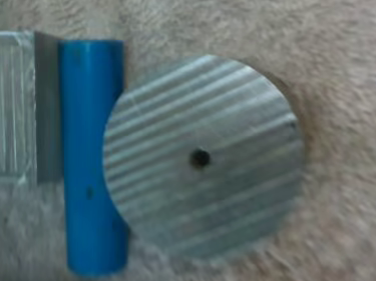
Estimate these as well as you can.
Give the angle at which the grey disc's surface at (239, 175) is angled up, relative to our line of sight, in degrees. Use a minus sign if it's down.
-8

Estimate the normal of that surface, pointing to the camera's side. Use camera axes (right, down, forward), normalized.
[-0.22, 0.08, -0.97]

